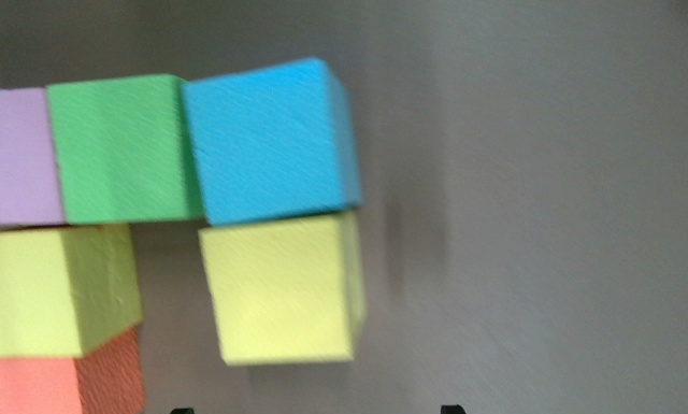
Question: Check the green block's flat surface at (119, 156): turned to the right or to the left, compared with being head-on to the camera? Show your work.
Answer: Normal (right, down, forward): [-0.12, 0.06, -0.99]
Result: to the left

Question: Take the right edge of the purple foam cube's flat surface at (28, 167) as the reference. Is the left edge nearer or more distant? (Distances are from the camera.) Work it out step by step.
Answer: Normal (right, down, forward): [-0.11, 0.04, -0.99]
Result: more distant

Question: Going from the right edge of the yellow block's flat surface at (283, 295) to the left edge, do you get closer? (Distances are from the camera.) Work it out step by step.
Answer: Normal (right, down, forward): [-0.13, 0.04, -0.99]
Result: no

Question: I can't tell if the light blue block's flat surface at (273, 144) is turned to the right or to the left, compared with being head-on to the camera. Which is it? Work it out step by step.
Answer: Normal (right, down, forward): [-0.13, 0.04, -0.99]
Result: to the left

